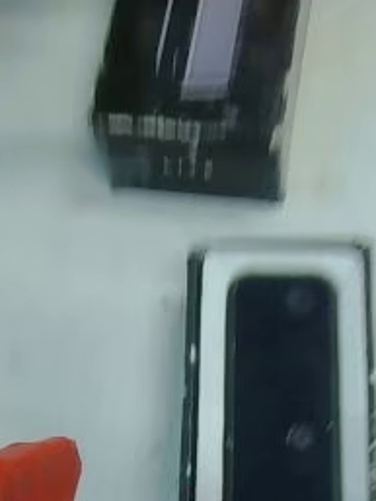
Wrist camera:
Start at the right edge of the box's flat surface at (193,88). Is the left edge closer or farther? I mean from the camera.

Farther.

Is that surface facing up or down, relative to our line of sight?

Up.

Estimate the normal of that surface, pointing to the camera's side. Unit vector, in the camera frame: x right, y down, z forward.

(-0.16, -0.56, -0.81)

